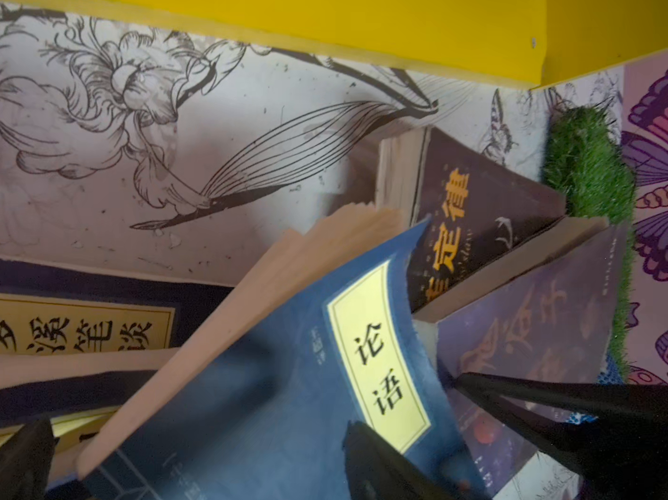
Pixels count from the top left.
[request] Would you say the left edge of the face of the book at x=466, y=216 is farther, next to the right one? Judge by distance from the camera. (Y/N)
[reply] N
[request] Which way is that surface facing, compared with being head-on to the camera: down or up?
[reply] down
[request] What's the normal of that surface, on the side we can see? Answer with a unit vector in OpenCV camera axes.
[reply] x=0.77, y=0.14, z=-0.63
